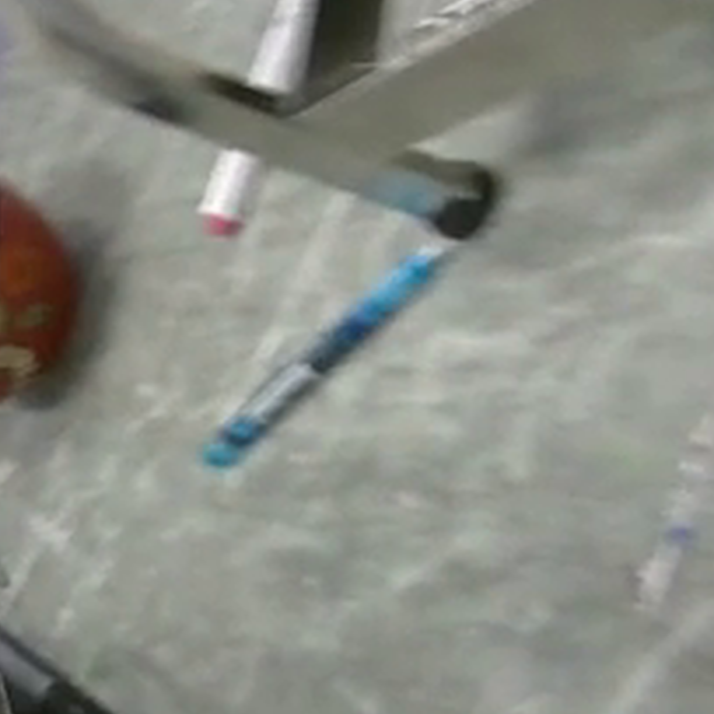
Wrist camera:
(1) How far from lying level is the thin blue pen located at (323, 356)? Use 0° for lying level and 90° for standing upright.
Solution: 0 deg.
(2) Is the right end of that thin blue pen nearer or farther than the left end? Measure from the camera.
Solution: Nearer.
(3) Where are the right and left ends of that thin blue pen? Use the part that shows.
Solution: (447, 244) and (205, 461)
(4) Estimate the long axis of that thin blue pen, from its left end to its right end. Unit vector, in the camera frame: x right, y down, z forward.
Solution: (0.63, -0.56, -0.54)
